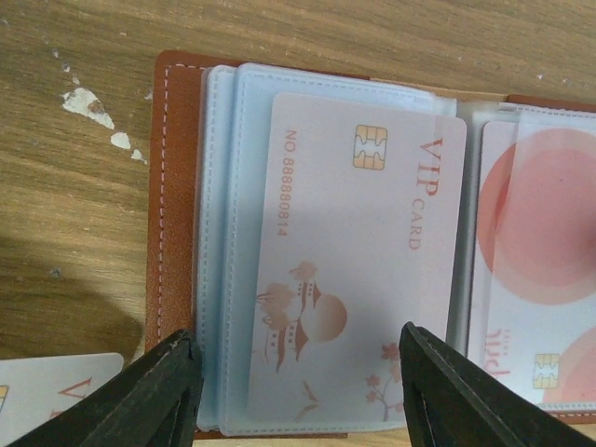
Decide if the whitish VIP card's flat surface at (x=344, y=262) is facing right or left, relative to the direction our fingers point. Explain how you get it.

Normal (right, down, forward): (0.17, 0.08, -0.98)
Fingers: (0.00, -0.44, 0.90)
Result: right

